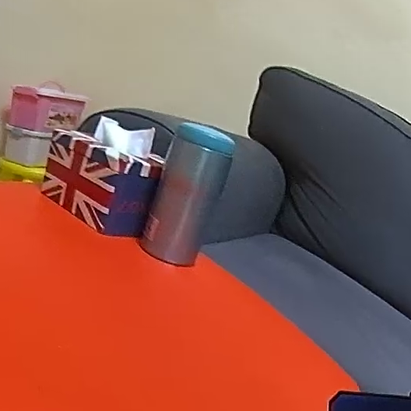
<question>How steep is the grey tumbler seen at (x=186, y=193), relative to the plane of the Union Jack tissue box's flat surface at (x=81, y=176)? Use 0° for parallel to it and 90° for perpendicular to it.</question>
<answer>1 degree</answer>
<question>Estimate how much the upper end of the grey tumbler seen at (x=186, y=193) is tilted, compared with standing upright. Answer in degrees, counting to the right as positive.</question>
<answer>-2</answer>
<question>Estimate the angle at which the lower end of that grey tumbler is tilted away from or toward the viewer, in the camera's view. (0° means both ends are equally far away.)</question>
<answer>11 degrees away</answer>
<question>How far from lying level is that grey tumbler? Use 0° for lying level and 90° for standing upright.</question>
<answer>88 degrees</answer>
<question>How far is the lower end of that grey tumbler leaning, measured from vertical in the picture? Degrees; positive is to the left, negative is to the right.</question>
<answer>17</answer>
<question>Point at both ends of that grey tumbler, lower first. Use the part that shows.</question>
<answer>(x=165, y=261) and (x=206, y=125)</answer>
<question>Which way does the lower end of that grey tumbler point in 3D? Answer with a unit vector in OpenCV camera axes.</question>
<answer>[-0.32, 0.93, 0.19]</answer>
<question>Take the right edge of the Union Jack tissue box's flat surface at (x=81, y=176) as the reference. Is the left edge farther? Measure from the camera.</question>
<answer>yes</answer>
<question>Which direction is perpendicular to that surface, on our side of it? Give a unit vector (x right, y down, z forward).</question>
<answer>[-0.68, -0.09, -0.73]</answer>
